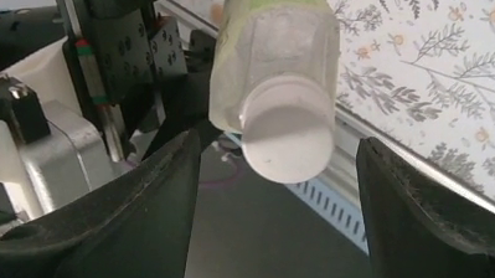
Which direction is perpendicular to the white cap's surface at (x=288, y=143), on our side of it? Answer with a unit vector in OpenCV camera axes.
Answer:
(-0.12, 0.38, -0.92)
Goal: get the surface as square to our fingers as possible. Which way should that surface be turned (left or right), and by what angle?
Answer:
Turn it 3 degrees right
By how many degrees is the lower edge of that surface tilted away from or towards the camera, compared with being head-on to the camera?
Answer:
23 degrees away from the camera
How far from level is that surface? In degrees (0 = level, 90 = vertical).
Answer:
44 degrees
